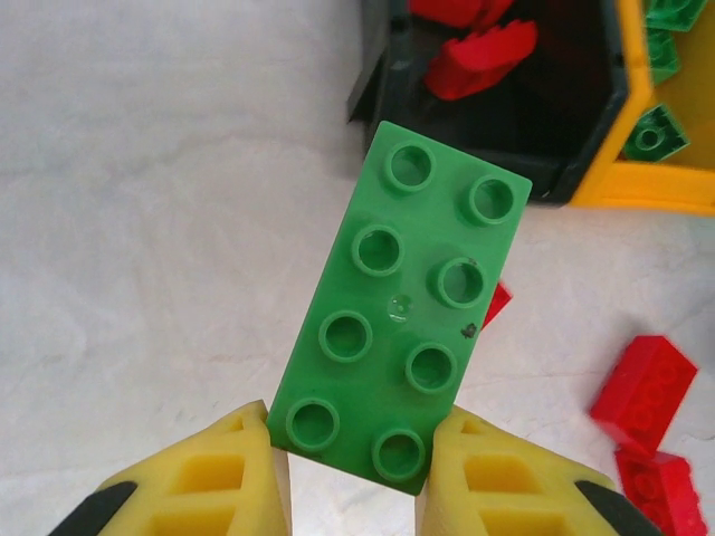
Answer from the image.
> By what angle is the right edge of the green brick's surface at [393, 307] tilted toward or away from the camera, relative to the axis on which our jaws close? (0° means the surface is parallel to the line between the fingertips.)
away by 3°
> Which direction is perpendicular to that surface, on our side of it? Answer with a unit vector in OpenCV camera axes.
(0.06, -0.05, -1.00)
